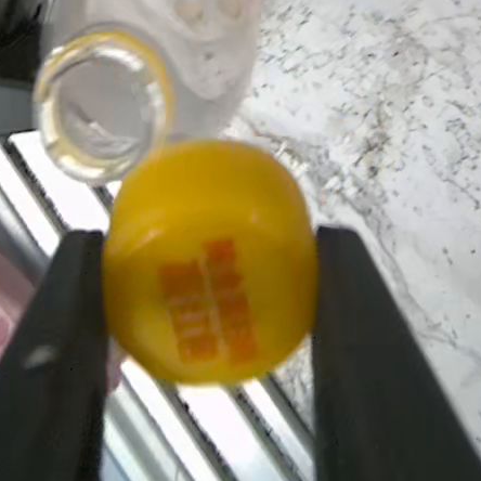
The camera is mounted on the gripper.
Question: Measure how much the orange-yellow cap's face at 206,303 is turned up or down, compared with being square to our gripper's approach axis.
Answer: Up by 16 deg.

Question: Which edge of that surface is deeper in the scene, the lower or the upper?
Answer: Lower.

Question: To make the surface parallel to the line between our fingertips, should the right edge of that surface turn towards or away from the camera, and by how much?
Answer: Turn it towards the camera by 1 deg.

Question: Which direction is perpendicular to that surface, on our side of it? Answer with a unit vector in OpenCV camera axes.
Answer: (0.03, 0.60, -0.80)

